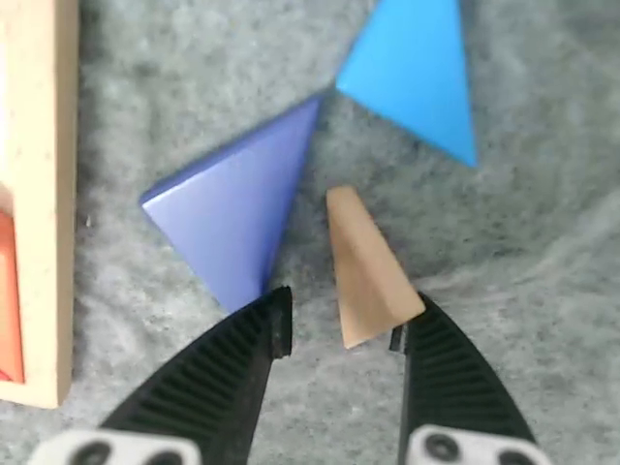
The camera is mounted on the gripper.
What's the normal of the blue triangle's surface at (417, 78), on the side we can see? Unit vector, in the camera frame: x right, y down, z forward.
[-0.08, 0.48, -0.87]

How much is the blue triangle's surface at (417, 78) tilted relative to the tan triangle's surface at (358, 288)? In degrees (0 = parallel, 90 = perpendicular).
57°.

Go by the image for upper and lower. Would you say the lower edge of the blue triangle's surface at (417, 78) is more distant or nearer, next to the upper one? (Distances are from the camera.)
More distant.

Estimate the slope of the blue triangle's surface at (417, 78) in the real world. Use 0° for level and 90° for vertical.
1°.

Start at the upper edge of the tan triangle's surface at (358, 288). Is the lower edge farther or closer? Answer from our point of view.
Farther.

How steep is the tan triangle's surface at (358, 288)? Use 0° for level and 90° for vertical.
57°.

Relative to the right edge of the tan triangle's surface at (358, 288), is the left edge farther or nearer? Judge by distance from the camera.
Farther.

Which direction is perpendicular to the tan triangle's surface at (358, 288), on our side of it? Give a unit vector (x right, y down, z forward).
[-0.87, 0.34, -0.36]

